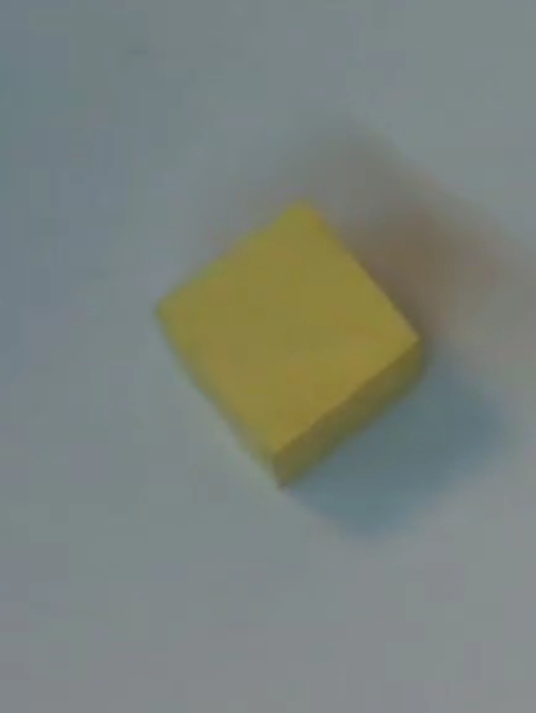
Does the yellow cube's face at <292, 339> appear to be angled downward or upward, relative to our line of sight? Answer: up
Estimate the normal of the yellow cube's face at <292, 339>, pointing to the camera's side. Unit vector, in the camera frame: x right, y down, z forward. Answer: (-0.05, -0.20, -0.98)
